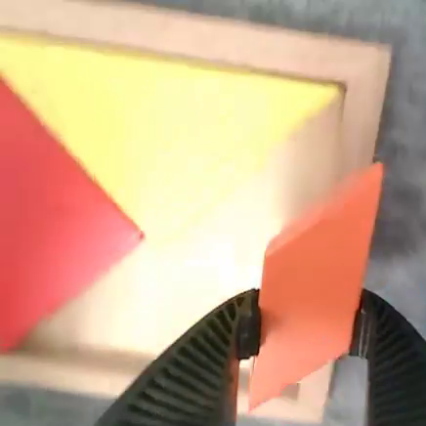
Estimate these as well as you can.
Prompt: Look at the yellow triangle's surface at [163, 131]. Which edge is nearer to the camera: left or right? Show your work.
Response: Normal (right, down, forward): x=-0.31, y=0.35, z=-0.88
Result: right

